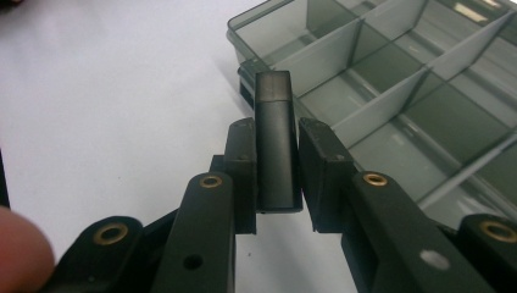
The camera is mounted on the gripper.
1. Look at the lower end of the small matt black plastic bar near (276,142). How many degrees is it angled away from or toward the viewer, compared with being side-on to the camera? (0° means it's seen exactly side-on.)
25° toward
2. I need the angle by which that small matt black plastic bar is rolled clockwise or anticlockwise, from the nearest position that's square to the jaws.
2° anticlockwise
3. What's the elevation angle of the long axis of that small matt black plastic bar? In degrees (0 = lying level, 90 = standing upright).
4°
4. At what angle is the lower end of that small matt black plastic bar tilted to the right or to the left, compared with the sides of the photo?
3° right
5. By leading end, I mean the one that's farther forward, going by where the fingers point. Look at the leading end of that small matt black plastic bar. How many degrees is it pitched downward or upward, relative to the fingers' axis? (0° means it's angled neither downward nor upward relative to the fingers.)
49° up
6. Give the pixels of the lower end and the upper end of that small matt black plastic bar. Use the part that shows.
(280,212) and (272,71)
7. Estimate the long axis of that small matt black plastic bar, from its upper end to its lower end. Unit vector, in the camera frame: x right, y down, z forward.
[0.02, 0.92, -0.39]
